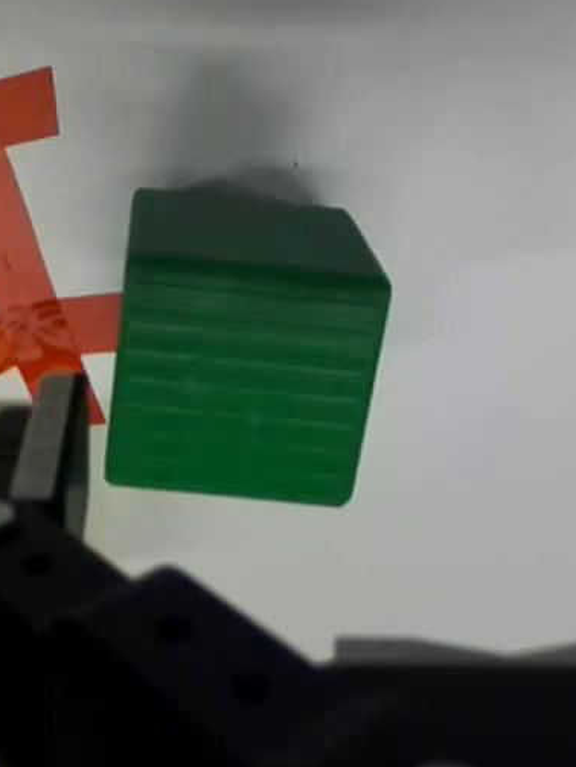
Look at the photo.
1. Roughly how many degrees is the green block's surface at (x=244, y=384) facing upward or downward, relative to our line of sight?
downward by 26°
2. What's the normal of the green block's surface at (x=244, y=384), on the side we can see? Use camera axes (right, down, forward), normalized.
(0.02, 0.44, -0.90)
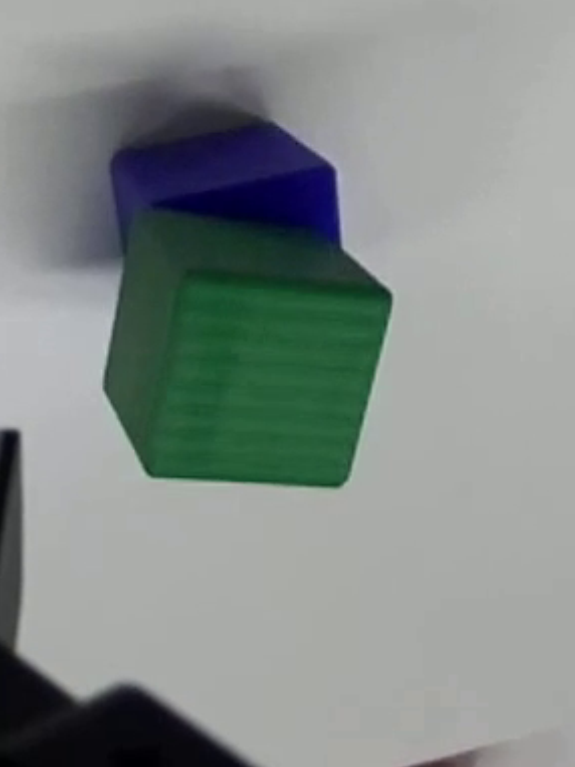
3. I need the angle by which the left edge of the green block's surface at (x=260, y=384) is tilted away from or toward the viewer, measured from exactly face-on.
toward the viewer by 15°
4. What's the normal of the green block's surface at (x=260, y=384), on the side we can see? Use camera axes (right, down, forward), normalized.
(0.26, 0.43, -0.87)
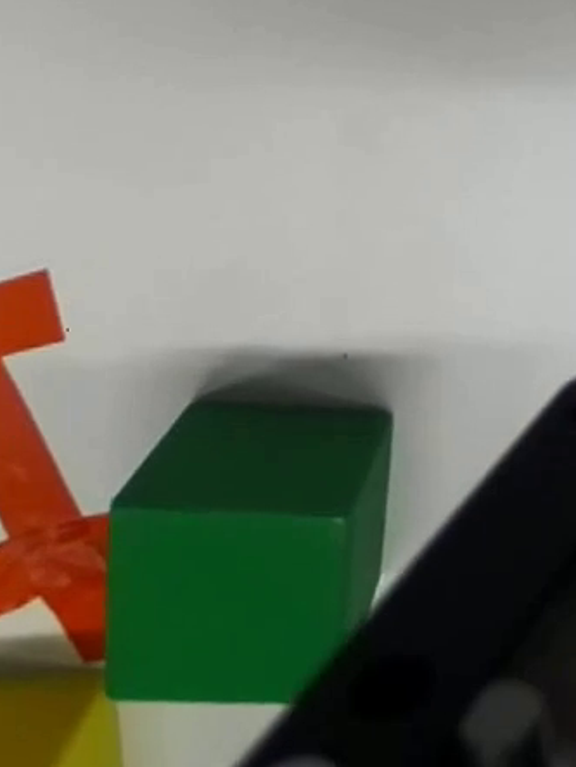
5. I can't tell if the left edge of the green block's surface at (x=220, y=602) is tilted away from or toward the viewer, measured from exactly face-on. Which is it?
away from the viewer
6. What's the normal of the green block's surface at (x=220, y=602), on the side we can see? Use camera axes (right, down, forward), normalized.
(-0.22, 0.40, -0.89)
